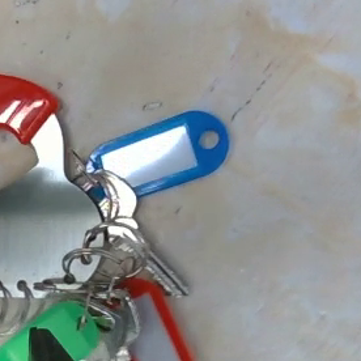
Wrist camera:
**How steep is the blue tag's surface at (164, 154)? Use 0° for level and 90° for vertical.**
3 degrees.

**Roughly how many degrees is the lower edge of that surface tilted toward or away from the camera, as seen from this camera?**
5 degrees toward.

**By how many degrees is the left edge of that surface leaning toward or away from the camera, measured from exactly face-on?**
4 degrees away.

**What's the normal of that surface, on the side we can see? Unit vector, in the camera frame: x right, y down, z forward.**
[-0.04, -0.05, -1.00]

